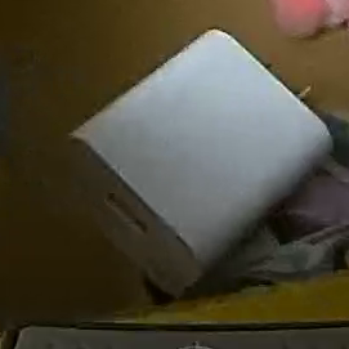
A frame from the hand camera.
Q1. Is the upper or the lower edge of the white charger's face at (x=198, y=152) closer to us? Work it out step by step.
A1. Normal (right, down, forward): [0.10, -0.57, -0.82]
Result: the lower edge

